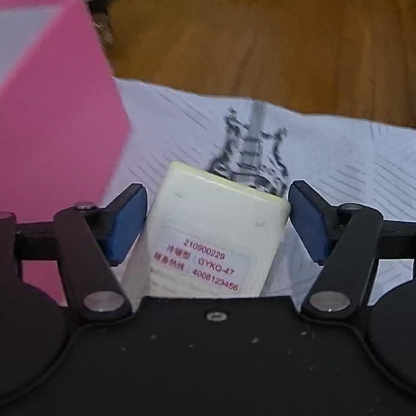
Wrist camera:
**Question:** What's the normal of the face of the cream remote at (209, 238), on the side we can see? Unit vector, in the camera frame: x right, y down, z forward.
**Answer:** x=-0.13, y=-0.07, z=-0.99

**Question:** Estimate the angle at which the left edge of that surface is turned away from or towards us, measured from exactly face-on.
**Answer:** away from us by 7 deg

